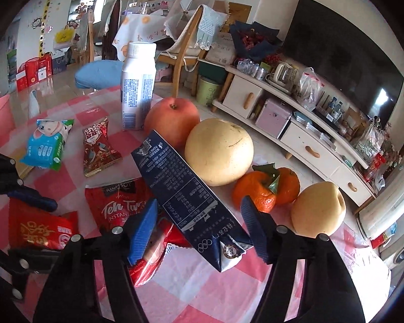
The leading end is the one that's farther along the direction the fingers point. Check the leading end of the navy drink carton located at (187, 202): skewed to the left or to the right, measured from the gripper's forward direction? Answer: Left.
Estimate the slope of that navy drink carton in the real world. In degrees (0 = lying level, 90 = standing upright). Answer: 1°.
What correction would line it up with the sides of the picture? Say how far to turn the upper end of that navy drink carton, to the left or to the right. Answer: Turn it right by 39°.
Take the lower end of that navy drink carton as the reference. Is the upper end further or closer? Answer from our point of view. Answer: Further.
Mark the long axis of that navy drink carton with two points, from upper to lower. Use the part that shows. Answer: (140, 137) and (239, 261)
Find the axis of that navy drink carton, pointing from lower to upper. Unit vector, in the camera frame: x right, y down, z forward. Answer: (-0.63, -0.67, 0.40)
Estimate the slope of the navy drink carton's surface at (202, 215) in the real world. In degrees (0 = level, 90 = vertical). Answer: 37°.
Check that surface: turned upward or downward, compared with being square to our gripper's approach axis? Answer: Up.
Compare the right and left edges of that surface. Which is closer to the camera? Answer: Right.
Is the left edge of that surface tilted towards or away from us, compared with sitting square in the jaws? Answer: Away.
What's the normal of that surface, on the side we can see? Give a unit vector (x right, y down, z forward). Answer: (-0.23, -0.35, -0.91)
